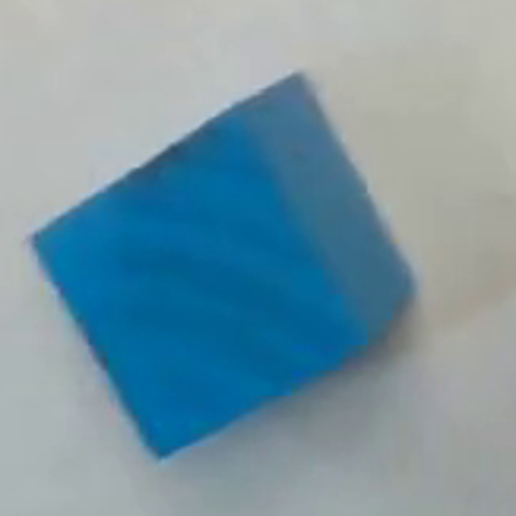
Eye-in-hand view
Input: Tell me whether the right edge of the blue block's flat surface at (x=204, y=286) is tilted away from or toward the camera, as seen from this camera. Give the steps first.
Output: Normal (right, down, forward): x=-0.24, y=0.18, z=-0.95
Result: toward
